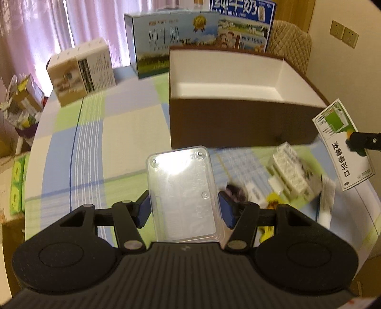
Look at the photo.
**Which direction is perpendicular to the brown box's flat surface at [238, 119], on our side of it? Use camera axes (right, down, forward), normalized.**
x=0.09, y=0.80, z=-0.59

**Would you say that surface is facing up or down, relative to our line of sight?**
Down

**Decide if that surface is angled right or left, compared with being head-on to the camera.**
Right

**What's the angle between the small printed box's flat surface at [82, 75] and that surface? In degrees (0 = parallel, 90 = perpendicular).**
28°

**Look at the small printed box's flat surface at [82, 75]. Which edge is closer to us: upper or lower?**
The upper edge

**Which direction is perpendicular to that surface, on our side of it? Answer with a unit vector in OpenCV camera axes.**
x=0.54, y=0.70, z=-0.47

